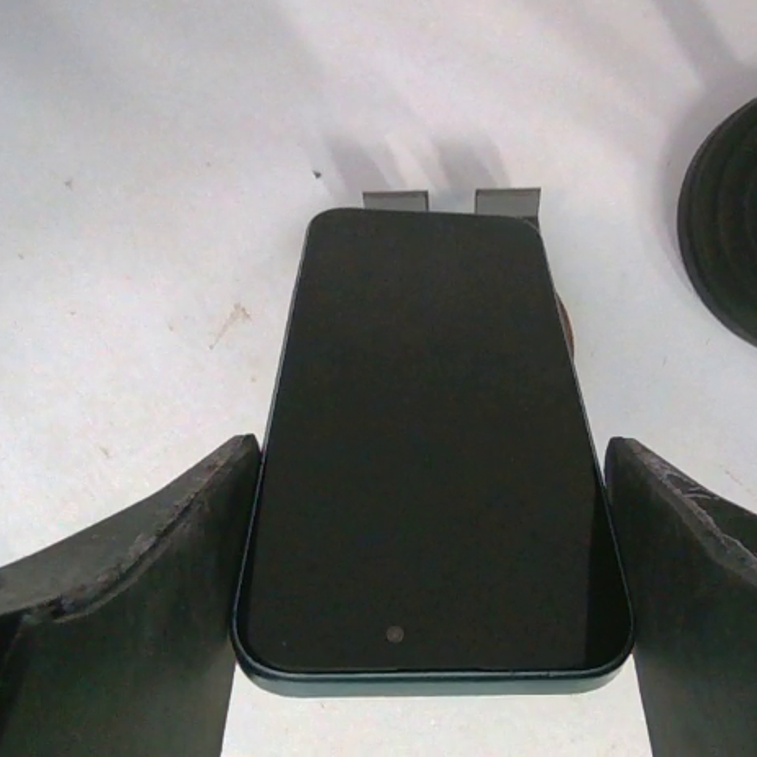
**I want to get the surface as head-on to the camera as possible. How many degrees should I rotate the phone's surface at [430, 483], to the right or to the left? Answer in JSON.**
{"turn": "left", "degrees": 4}

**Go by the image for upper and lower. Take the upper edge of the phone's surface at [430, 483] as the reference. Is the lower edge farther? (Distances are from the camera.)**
no

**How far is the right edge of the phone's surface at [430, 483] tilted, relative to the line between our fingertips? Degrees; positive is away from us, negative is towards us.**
5

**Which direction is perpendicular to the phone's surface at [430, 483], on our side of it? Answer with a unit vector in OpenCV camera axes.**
x=0.01, y=-0.71, z=-0.71

